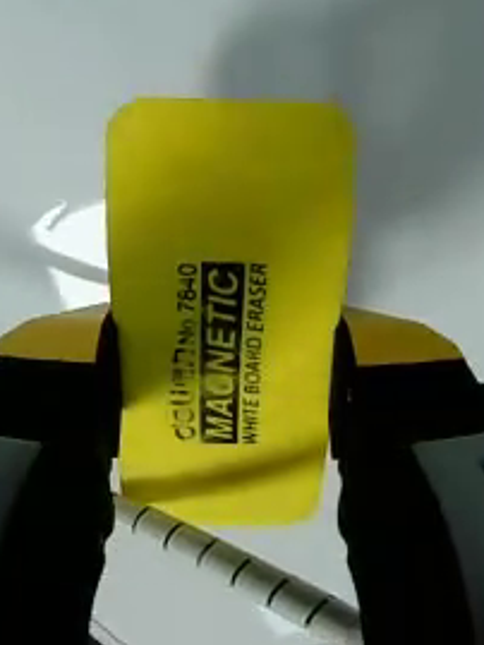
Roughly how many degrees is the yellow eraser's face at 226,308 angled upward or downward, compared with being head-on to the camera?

Down by 21 degrees

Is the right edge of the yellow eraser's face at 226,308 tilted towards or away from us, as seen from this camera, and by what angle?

Away by 1 degree

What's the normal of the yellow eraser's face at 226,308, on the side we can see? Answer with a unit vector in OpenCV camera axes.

[0.05, 0.39, -0.92]

